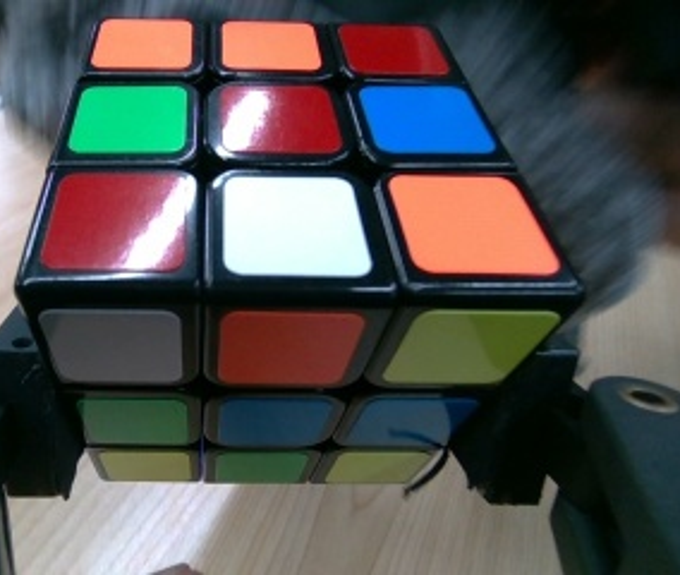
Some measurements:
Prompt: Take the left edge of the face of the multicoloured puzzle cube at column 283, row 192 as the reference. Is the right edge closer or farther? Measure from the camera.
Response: farther

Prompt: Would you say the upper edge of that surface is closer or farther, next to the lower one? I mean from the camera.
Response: farther

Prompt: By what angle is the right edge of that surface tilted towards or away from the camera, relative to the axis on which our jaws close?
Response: 0 degrees

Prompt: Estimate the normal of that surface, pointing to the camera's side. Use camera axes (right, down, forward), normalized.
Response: x=0.22, y=-0.53, z=-0.82

